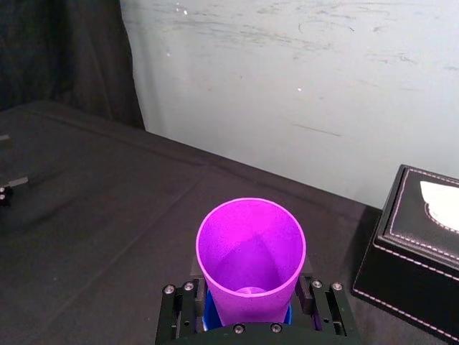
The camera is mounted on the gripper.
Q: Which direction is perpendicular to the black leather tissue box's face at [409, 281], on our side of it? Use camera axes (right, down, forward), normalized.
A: (-0.57, 0.53, -0.63)
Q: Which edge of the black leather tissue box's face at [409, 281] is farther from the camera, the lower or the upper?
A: the lower edge
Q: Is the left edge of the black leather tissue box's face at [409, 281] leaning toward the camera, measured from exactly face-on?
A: no
